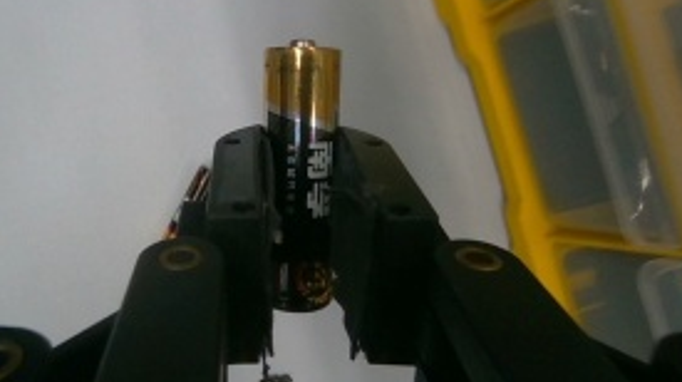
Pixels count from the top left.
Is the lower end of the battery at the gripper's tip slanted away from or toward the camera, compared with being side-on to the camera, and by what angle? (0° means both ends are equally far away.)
away by 4°

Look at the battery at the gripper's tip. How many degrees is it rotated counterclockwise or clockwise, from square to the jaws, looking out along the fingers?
counterclockwise by 1°

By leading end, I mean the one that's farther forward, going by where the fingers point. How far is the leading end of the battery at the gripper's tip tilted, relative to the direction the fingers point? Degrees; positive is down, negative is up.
-73

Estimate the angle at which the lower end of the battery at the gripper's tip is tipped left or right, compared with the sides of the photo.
0°

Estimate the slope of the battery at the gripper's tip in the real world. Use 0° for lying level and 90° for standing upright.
7°

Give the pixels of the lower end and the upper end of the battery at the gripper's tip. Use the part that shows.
(304, 311) and (303, 40)

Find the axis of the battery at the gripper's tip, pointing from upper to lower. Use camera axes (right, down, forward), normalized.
(-0.01, 0.99, 0.10)

